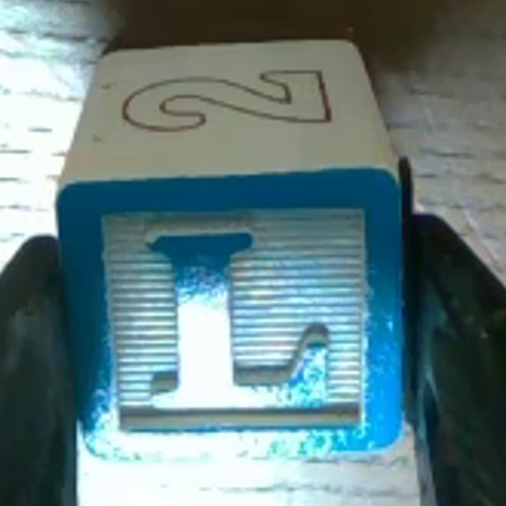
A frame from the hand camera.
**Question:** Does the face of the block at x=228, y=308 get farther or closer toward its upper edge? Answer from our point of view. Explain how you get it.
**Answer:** Normal (right, down, forward): [0.03, 0.43, -0.90]
Result: Closer

